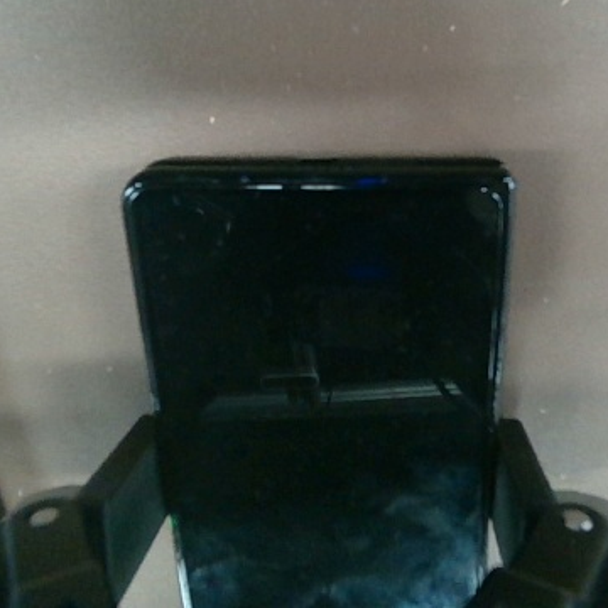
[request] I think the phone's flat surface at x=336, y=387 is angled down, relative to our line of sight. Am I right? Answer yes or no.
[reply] Yes.
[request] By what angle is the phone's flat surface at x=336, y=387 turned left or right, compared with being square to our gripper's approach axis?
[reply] 0°.
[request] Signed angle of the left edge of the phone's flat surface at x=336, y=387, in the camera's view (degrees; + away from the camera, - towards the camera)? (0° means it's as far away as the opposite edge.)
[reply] 3
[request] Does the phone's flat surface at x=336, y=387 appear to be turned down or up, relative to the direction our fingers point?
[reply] Down.
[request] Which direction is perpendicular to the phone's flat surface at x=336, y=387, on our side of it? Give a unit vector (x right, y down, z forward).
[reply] x=-0.09, y=0.45, z=-0.89
